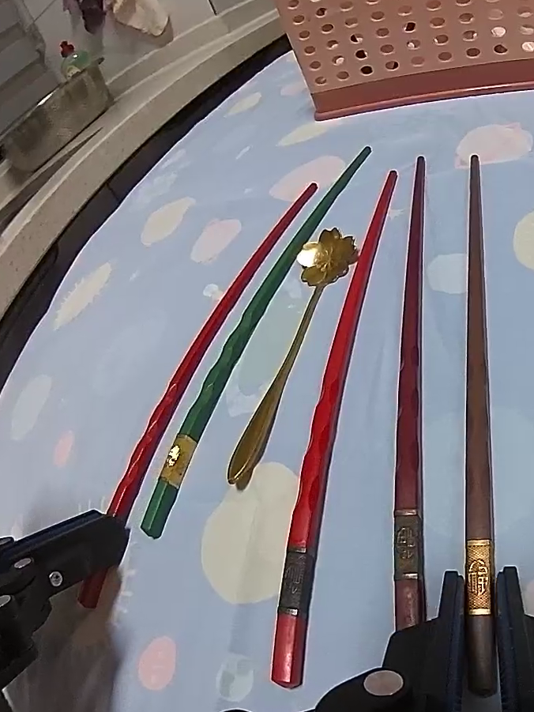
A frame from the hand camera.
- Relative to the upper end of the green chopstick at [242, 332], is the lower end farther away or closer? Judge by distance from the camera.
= Closer.
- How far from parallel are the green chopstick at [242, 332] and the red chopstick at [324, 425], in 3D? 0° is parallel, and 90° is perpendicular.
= 11°.
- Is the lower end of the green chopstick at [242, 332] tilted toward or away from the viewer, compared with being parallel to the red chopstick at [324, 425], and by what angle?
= 9° away from the viewer.
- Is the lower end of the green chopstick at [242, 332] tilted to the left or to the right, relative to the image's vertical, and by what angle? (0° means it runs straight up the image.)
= 30° to the left.
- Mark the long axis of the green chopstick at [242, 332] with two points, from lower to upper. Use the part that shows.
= [148, 536] and [369, 147]
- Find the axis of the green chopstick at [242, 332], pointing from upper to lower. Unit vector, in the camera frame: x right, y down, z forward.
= [-0.41, 0.79, -0.45]
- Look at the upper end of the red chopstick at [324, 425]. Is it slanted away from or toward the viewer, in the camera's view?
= Away from the viewer.
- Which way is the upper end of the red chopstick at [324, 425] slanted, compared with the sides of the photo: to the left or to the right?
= To the right.
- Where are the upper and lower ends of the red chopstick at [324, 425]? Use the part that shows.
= [394, 171] and [286, 687]
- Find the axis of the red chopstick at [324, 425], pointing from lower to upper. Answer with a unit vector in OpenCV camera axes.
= [0.26, -0.78, 0.57]
